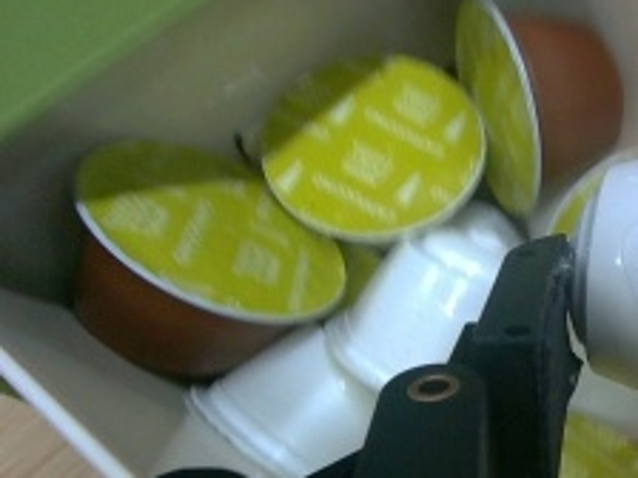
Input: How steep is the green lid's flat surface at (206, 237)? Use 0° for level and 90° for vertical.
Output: 52°
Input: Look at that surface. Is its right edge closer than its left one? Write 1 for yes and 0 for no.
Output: 0
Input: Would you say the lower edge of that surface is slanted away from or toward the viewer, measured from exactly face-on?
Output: toward
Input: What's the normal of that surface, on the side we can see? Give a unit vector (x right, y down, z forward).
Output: [0.40, -0.69, -0.60]
